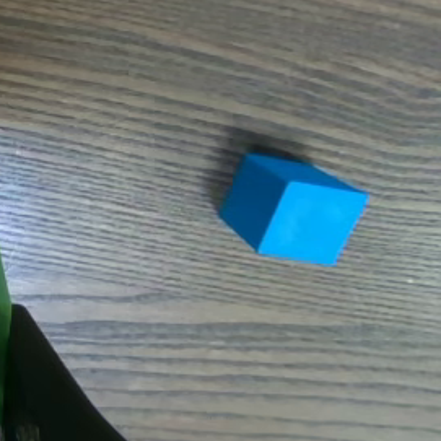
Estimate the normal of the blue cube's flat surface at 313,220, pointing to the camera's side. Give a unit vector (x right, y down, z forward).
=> (0.43, 0.41, -0.81)
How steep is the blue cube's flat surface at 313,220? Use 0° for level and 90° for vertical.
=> 1°
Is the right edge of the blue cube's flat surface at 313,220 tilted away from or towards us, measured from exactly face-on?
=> Away
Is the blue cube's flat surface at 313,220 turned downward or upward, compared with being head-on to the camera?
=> Down
